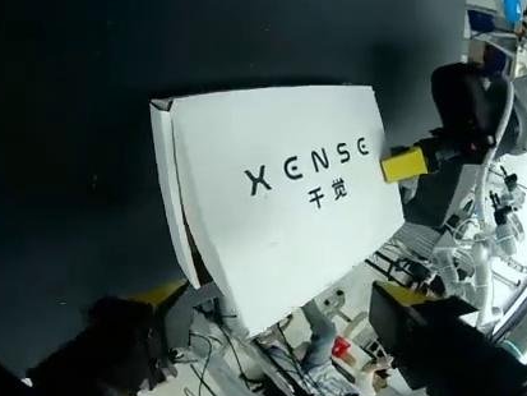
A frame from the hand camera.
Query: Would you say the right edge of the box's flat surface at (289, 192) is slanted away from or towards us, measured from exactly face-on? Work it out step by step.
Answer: Normal (right, down, forward): [0.53, -0.04, -0.85]
Result: away
